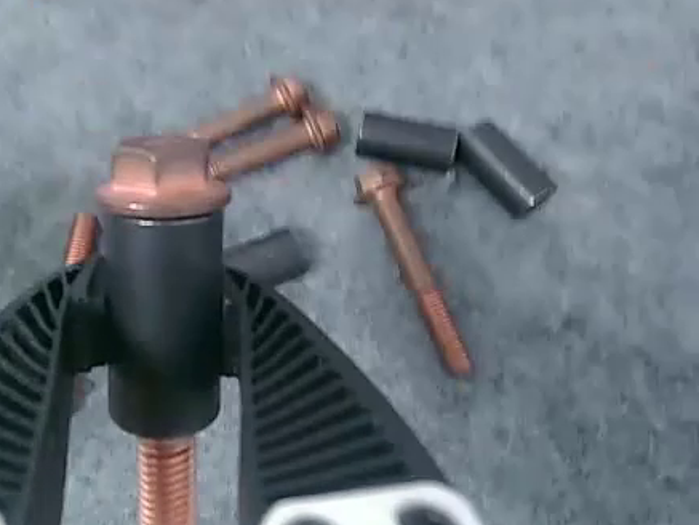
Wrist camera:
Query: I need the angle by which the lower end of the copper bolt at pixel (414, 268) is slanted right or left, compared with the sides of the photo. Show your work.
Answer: Ends: lower (464, 376); upper (368, 168)
Result: right by 25°
